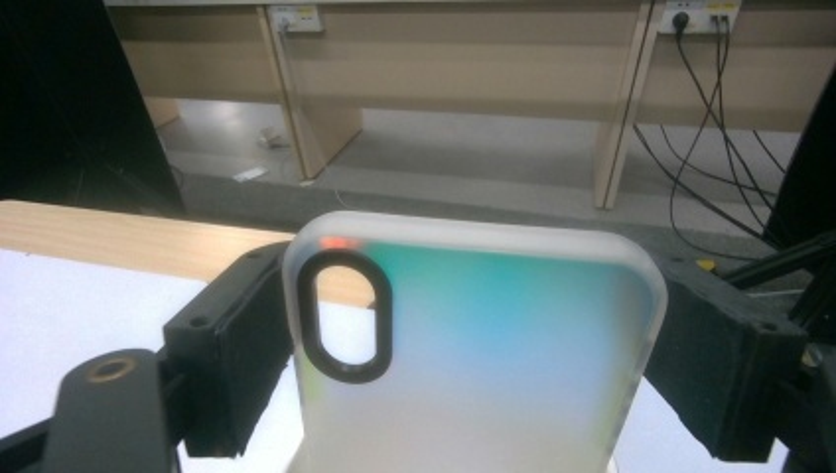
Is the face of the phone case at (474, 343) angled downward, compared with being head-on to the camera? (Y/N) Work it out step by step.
Normal (right, down, forward): x=-0.08, y=0.41, z=-0.91
Result: Y
